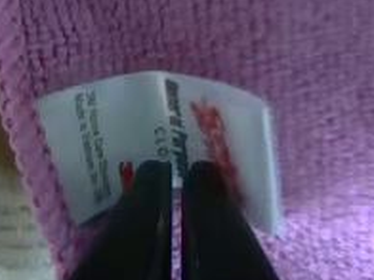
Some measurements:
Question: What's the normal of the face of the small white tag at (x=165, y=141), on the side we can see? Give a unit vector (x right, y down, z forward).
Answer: [0.08, 0.42, -0.90]

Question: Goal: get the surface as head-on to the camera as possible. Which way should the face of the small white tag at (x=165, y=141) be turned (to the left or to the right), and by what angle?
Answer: turn it to the left by 3°

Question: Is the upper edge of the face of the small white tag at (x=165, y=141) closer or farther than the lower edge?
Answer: closer

